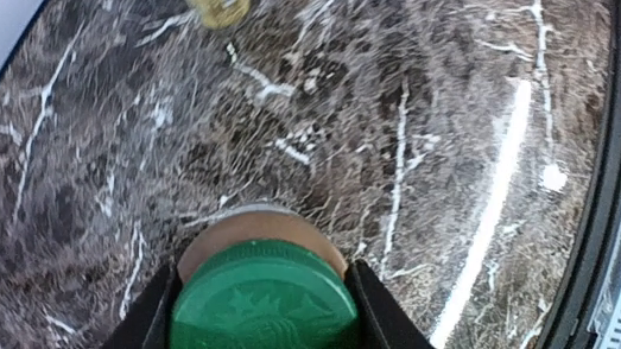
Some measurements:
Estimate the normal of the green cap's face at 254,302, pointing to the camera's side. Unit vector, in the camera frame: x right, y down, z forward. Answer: (0.10, 0.15, -0.98)
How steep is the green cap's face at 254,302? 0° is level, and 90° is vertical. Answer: 17 deg
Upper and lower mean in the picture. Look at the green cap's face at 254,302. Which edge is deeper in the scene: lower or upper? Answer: Lower
